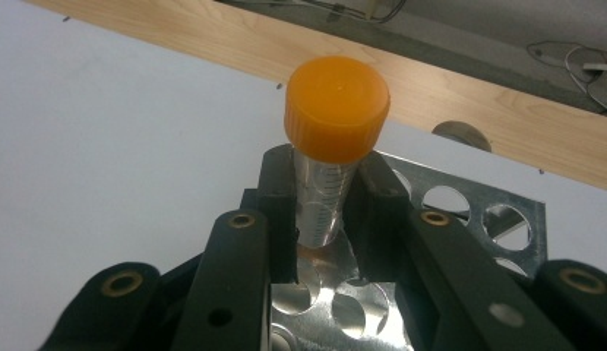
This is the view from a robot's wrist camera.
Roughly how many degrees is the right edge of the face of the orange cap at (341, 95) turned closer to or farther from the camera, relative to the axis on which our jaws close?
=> Farther from the camera by 6 degrees
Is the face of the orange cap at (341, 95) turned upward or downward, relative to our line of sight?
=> Upward
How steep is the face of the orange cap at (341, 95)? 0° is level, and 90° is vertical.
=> 3 degrees
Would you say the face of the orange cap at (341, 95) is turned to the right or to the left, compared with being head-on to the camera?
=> To the right
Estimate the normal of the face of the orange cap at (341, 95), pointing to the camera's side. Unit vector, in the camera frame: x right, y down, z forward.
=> (0.13, -0.47, -0.87)
